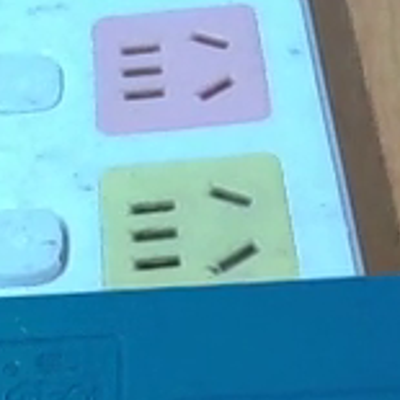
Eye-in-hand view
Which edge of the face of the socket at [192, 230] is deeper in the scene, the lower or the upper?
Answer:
Upper
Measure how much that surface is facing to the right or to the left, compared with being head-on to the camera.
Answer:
4 degrees left
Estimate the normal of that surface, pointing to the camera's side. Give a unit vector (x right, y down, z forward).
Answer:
x=-0.05, y=-0.65, z=-0.76
